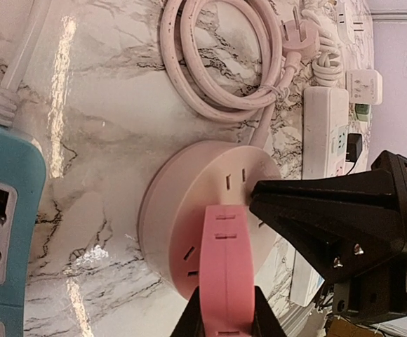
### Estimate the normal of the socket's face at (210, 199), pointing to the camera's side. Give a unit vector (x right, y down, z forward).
[0.65, 0.09, -0.75]

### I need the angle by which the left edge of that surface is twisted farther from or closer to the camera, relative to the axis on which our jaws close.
47 degrees closer

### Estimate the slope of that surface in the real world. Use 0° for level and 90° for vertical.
5 degrees

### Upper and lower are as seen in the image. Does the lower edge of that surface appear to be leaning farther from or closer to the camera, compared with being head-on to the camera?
Farther

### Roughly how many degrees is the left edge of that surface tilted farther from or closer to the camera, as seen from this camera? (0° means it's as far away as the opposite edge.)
43 degrees closer

